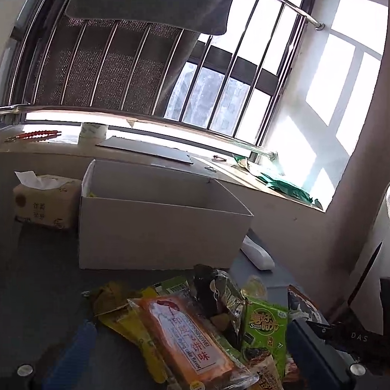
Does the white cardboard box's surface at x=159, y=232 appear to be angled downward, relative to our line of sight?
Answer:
Yes.
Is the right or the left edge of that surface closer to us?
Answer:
The left edge.
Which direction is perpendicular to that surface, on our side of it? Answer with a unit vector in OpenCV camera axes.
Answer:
(0.36, 0.41, -0.84)
